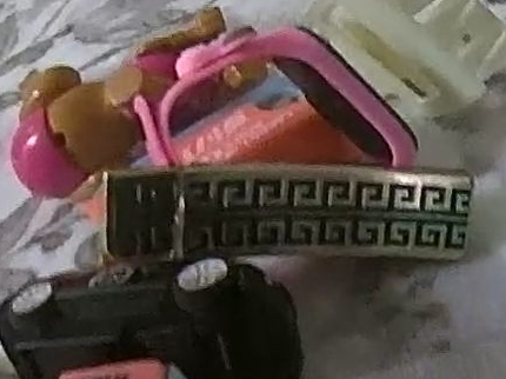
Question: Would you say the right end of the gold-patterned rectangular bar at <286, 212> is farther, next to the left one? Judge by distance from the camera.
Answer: Yep

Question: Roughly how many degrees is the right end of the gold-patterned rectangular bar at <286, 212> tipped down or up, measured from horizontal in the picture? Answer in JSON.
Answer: {"direction": "none", "degrees": 0}

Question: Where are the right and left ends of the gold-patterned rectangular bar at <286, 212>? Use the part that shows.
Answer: <469, 221> and <104, 219>

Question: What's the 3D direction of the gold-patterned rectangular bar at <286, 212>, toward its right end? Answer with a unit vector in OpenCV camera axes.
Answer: x=0.99, y=0.02, z=0.16

